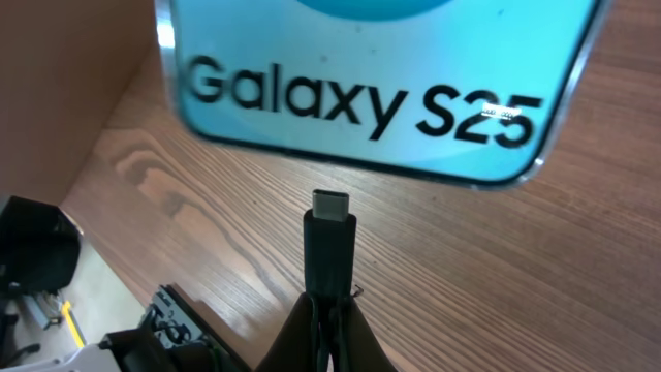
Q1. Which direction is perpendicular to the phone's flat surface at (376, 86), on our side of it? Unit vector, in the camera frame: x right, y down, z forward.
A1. (-0.20, 0.36, -0.91)

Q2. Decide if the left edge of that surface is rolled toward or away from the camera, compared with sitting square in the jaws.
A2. Away from the camera

